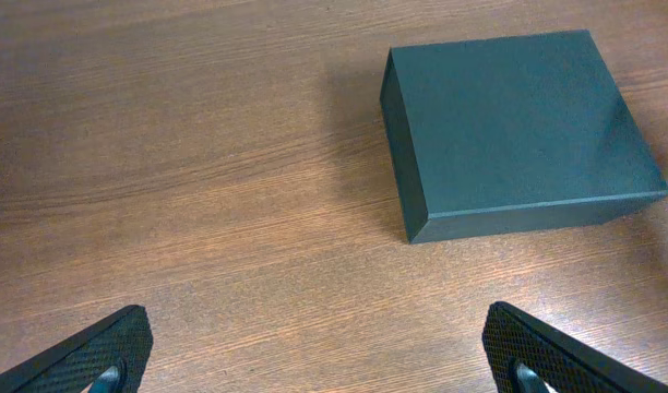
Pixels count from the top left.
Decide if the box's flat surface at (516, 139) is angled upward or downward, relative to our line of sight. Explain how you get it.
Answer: Normal (right, down, forward): x=0.02, y=-0.37, z=-0.93
Result: Upward.
